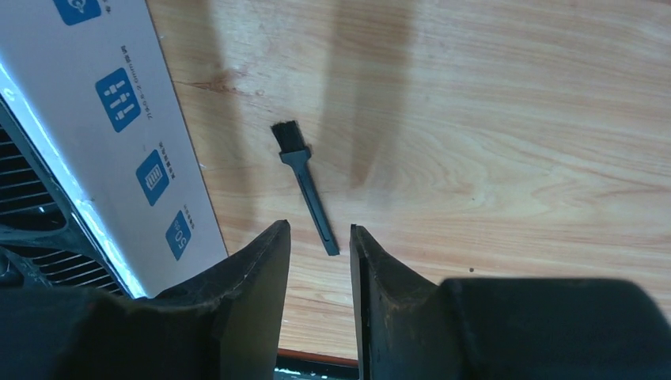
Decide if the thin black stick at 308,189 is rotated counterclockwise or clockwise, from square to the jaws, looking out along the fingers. Counterclockwise
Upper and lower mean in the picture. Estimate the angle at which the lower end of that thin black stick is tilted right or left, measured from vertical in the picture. Right by 21 deg
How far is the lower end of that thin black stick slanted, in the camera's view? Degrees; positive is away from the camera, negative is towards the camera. 34
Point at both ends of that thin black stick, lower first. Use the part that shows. 334,256 and 282,121
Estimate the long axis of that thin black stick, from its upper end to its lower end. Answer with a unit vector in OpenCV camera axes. [0.26, 0.78, 0.56]
